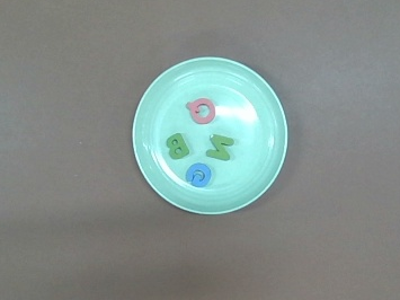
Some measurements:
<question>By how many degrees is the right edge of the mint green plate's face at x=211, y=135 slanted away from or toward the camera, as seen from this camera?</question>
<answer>4° toward</answer>
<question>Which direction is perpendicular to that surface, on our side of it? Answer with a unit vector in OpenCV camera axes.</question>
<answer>(-0.10, 0.02, -0.99)</answer>
